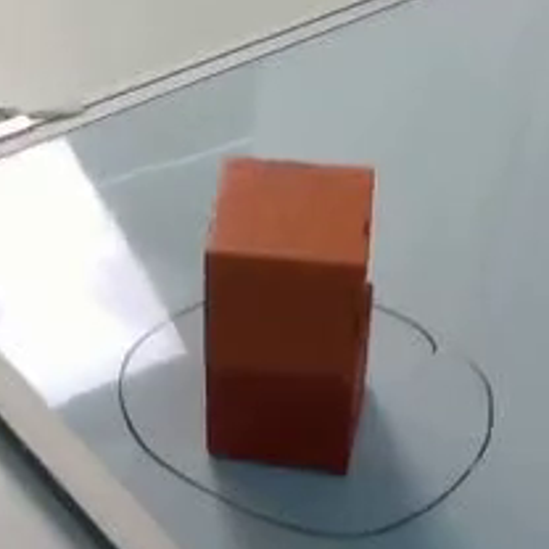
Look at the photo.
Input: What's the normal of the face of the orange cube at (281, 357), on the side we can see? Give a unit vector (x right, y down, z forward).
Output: x=-0.09, y=0.69, z=-0.72
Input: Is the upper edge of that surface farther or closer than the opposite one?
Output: Closer
